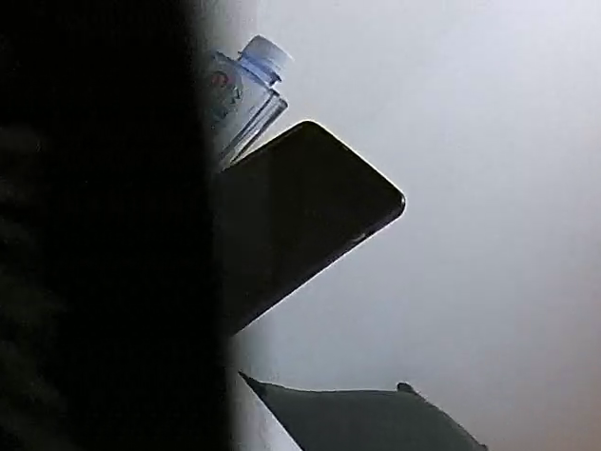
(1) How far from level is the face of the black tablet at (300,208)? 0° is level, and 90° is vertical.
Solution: 70 deg
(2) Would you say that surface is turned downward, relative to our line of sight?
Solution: nope
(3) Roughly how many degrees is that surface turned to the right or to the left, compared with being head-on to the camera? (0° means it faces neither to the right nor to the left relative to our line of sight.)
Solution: 2 deg to the right
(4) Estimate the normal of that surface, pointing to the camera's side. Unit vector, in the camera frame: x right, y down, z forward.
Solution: x=0.04, y=-0.45, z=-0.89
